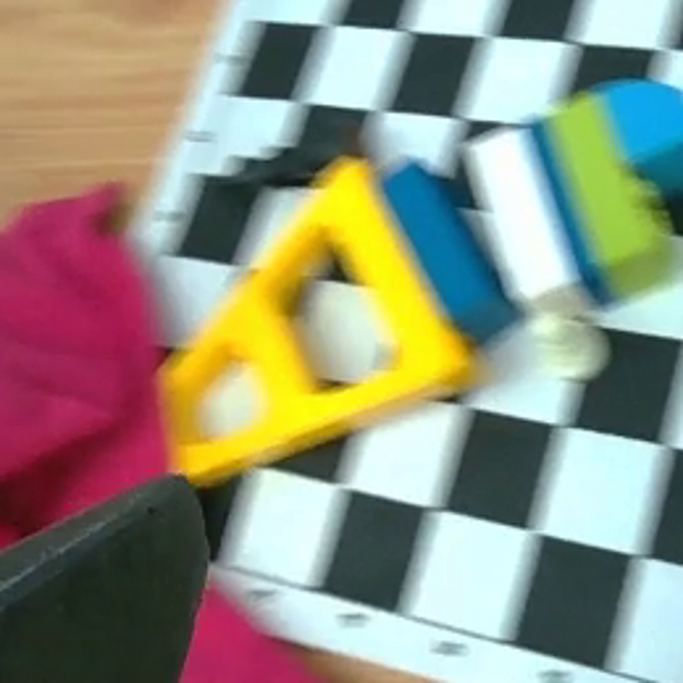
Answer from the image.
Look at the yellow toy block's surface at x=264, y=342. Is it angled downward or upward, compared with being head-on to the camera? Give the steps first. Normal (right, down, forward): x=-0.55, y=-0.28, z=-0.79
Result: up
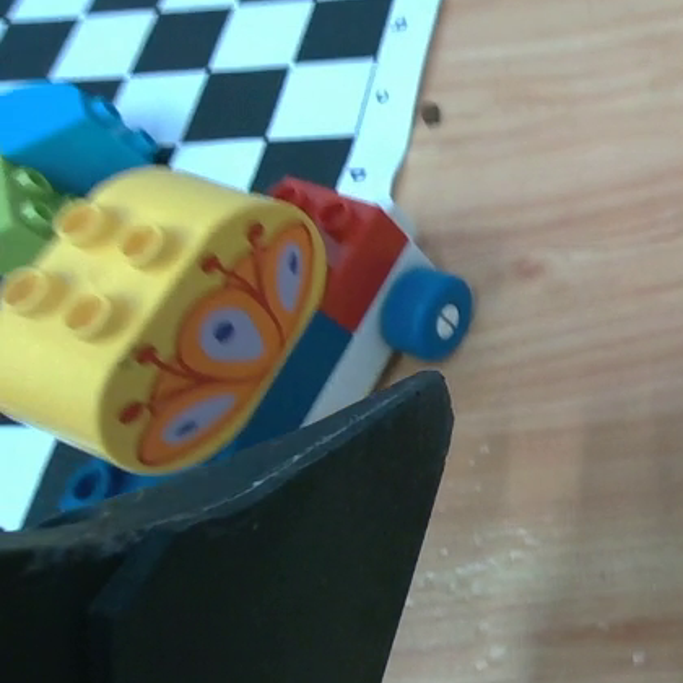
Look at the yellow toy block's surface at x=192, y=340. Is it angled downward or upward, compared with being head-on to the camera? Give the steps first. Normal (right, down, forward): x=0.73, y=0.29, z=-0.62
Result: down
